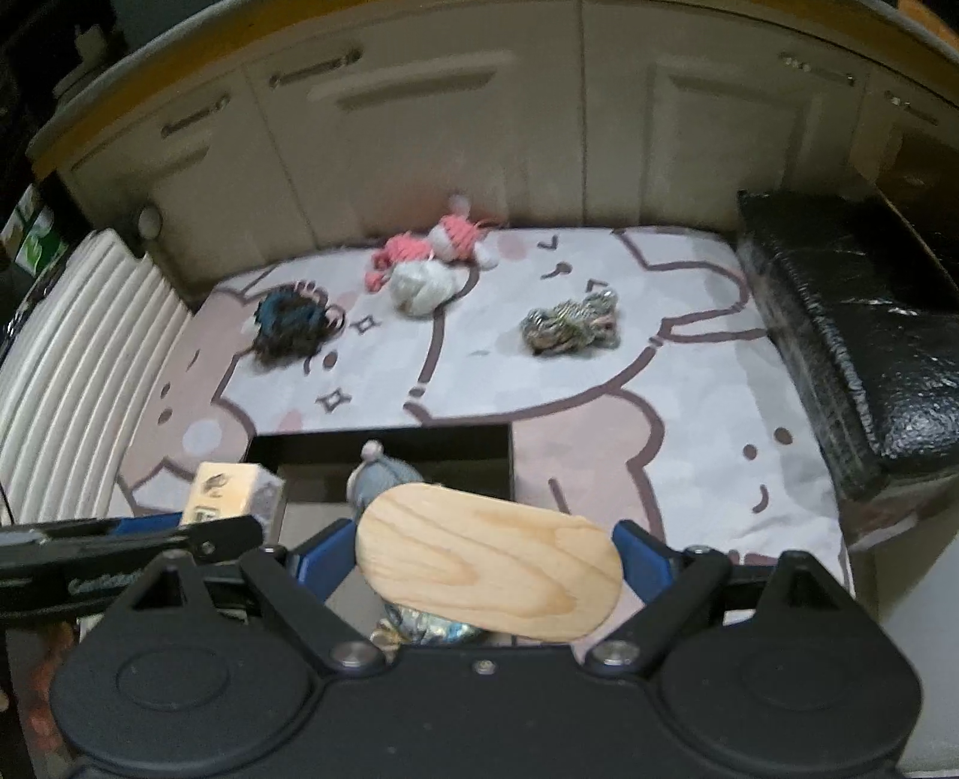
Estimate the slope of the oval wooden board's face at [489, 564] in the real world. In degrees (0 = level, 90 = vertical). 6 degrees.
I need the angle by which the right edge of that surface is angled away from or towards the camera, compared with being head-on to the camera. 1 degree towards.
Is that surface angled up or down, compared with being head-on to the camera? Up.
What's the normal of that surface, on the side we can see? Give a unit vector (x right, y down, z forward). (-0.04, -0.56, -0.83)
